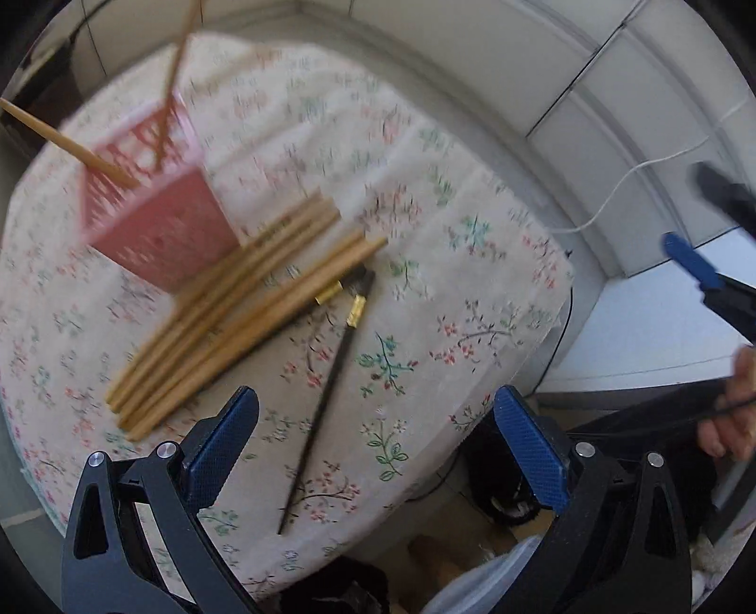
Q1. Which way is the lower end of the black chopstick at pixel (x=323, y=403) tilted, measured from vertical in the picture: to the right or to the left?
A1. To the left

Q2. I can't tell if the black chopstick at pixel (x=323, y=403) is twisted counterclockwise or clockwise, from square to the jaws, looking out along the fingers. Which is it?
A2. Clockwise

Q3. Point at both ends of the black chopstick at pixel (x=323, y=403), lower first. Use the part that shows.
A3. (x=278, y=534) and (x=372, y=271)

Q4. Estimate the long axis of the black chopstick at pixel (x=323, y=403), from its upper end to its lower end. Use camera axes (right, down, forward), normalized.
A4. x=-0.32, y=0.91, z=-0.26

